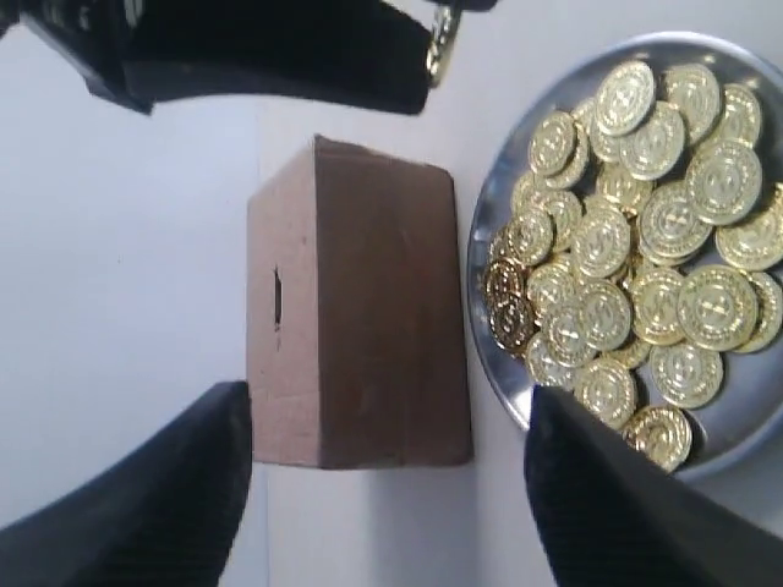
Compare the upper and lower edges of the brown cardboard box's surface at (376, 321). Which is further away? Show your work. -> Normal (right, down, forward): (0.53, -0.20, -0.82)
Result: the upper edge
